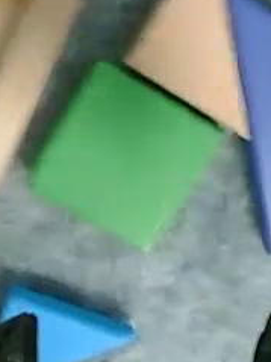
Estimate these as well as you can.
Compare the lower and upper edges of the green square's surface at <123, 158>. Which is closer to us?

the upper edge

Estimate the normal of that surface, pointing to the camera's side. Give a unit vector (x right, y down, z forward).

[0.04, 0.26, -0.96]

